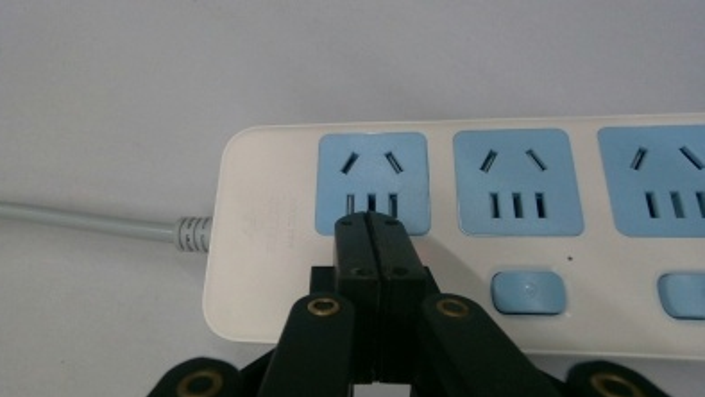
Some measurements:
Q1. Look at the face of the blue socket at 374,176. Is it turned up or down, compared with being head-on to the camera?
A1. up

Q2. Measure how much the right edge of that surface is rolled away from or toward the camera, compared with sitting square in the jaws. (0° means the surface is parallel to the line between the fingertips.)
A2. toward the camera by 7 degrees

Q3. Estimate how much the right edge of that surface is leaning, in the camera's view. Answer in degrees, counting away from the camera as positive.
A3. 0

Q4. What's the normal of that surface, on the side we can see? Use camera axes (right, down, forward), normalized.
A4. (-0.05, -0.34, -0.94)

